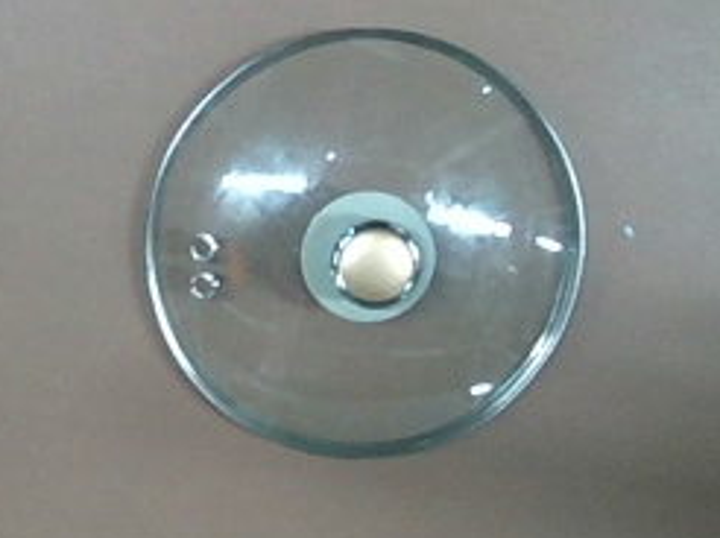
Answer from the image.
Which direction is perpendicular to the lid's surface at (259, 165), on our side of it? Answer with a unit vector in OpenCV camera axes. [0.16, 0.16, -0.97]
